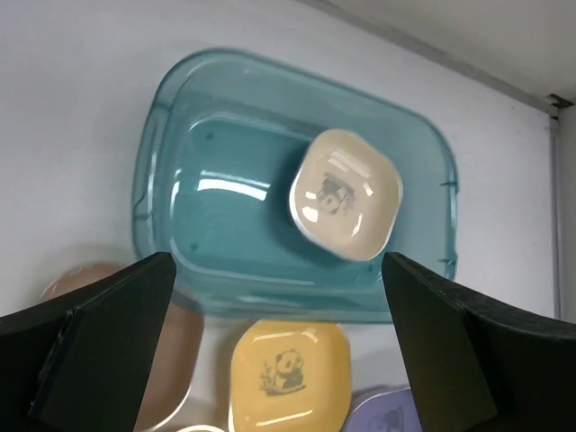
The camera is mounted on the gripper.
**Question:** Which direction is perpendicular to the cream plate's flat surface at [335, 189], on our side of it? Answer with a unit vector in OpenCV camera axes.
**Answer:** x=0.36, y=-0.03, z=-0.93

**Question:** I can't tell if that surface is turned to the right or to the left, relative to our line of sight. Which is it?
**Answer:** Right

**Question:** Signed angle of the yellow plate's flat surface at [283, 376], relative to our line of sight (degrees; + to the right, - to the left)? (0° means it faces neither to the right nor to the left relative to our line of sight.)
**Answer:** 24

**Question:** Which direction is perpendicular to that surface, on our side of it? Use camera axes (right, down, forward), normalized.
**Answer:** x=0.40, y=-0.13, z=-0.91

